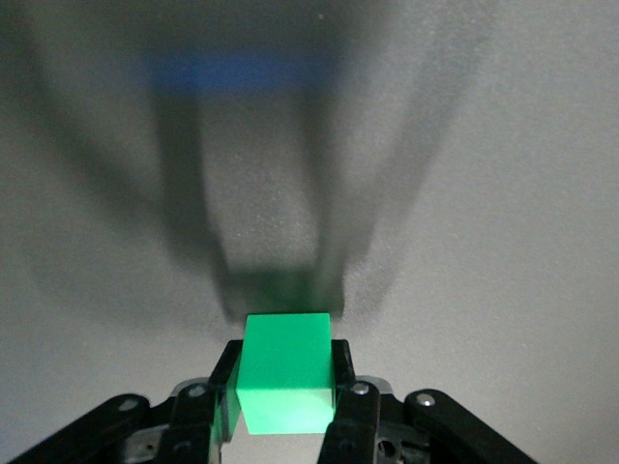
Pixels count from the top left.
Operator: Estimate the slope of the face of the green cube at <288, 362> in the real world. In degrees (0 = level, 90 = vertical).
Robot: 89°
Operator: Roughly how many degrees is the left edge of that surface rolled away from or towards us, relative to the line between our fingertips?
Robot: 0°
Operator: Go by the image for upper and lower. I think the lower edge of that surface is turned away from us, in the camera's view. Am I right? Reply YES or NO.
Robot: NO
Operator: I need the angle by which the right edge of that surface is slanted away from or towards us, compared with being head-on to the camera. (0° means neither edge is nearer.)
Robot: towards by 5°
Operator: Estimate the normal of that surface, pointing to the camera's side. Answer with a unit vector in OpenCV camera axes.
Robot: [-0.03, -0.79, -0.61]
